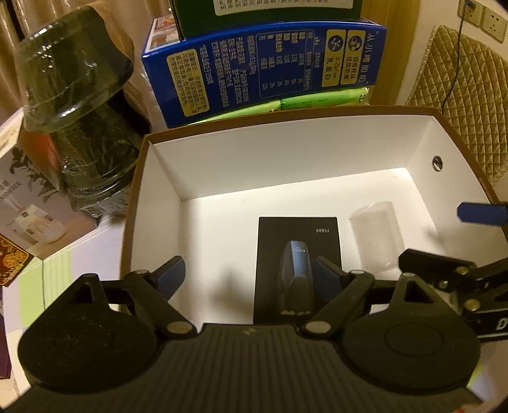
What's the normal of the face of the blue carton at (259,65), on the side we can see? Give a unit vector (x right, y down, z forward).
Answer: [0.31, 0.80, -0.52]
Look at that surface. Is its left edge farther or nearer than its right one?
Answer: nearer
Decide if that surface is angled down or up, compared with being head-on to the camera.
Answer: down
